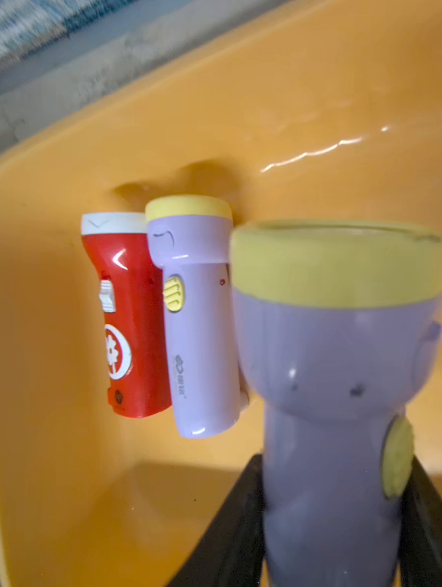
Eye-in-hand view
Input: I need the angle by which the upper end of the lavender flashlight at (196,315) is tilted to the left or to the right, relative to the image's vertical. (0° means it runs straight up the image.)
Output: 7 deg to the left
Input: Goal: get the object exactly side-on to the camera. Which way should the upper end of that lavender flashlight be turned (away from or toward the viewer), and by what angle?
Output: turn it 6 deg away from the viewer
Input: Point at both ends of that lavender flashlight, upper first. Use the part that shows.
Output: (182,195) and (211,436)
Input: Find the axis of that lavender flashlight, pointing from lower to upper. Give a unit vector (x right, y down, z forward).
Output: x=-0.11, y=-0.99, z=-0.04
